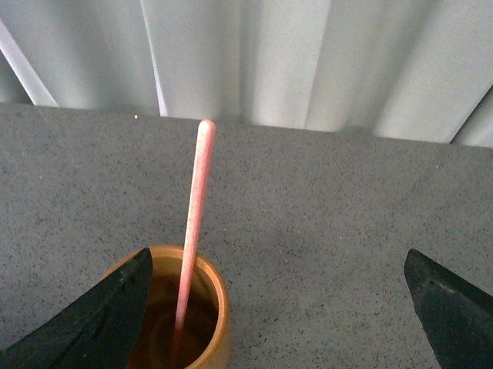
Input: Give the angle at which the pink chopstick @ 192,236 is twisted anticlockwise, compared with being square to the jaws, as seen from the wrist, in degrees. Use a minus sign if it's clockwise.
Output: -10
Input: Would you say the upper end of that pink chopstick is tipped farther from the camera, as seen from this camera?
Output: no
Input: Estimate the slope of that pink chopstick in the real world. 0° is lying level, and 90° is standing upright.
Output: 61°
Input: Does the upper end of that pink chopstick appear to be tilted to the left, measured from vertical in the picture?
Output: no
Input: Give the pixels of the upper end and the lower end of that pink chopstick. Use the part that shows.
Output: 209,120 and 172,368
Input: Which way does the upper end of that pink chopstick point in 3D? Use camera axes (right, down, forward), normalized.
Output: (0.20, -0.89, -0.41)
